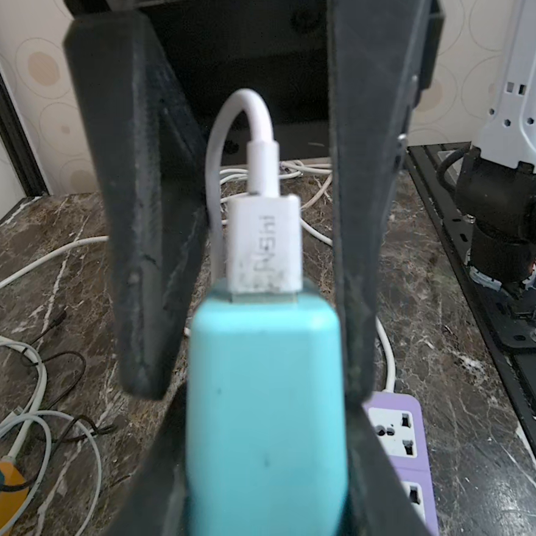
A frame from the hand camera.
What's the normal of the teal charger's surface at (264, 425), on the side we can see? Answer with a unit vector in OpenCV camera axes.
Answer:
x=0.03, y=0.07, z=-1.00
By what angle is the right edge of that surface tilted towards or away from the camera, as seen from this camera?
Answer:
1 deg away
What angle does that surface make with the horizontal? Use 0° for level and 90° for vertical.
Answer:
53 deg
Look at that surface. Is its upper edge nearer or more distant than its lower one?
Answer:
nearer
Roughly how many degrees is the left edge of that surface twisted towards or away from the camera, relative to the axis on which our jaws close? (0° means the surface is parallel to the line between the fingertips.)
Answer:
0 deg
